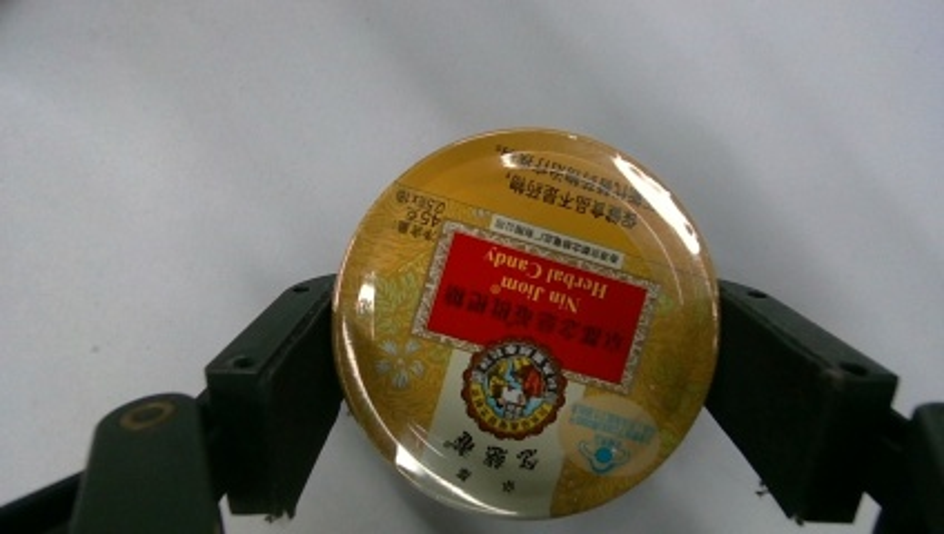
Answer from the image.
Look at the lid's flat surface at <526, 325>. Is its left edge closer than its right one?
yes
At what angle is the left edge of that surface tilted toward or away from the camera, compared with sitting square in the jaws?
4° toward the camera
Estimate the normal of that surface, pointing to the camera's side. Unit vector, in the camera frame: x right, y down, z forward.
x=0.08, y=0.00, z=-1.00
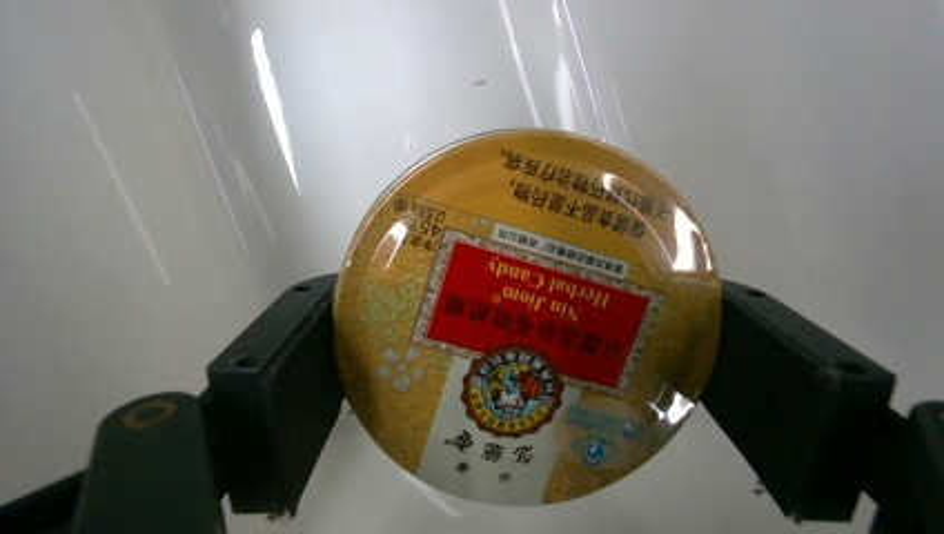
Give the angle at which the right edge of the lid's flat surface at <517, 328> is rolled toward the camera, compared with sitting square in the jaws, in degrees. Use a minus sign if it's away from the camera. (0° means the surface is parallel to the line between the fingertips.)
0
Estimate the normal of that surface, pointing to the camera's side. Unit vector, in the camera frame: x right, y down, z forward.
x=0.02, y=0.19, z=-0.98
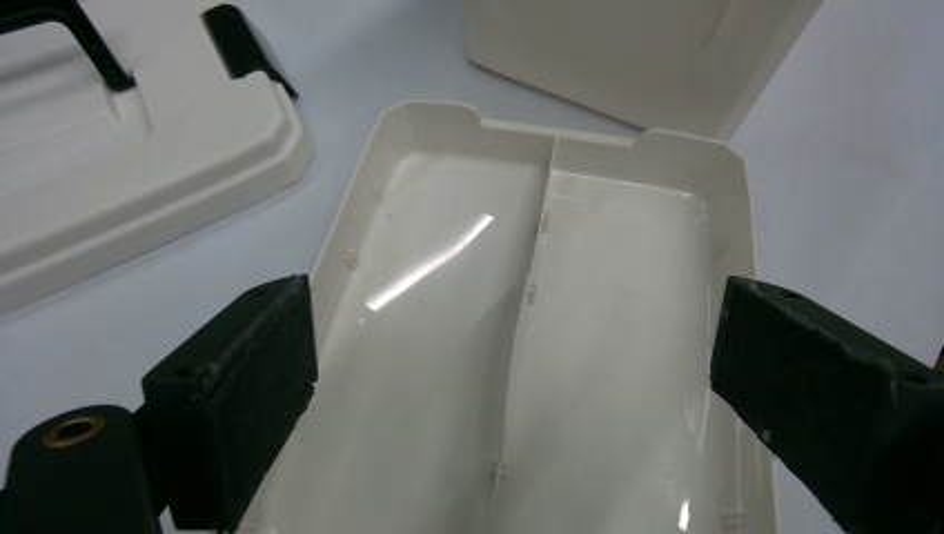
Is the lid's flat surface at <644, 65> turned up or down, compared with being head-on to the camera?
down
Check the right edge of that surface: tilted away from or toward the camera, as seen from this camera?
toward the camera
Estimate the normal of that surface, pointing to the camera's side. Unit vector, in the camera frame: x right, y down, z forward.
x=-0.51, y=0.78, z=-0.36
